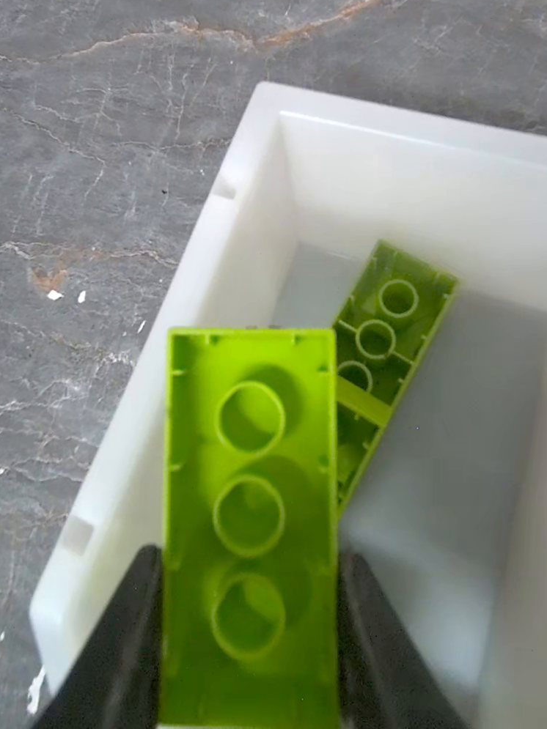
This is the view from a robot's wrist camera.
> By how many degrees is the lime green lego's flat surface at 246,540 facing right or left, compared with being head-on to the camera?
4 deg left
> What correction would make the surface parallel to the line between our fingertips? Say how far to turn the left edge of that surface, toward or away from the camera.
Turn it 4 deg toward the camera
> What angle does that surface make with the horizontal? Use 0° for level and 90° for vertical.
9 deg
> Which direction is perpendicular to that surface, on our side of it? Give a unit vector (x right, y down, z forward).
(-0.02, -0.15, -0.99)
